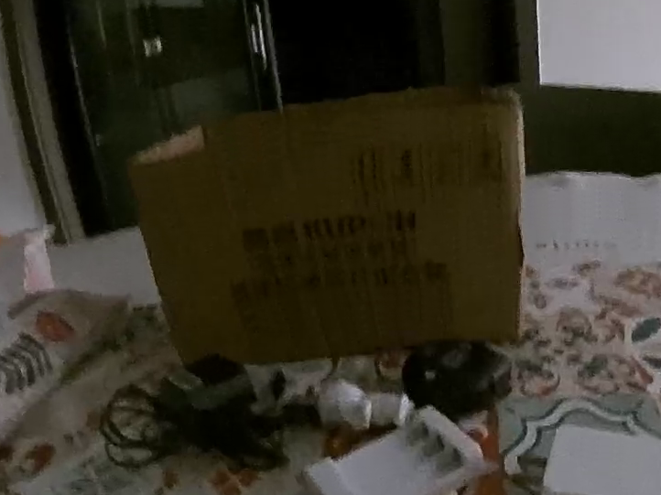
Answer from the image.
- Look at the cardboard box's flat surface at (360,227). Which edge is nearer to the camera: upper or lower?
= The upper edge.
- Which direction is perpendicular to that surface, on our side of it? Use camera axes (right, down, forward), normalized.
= x=-0.12, y=0.38, z=-0.92
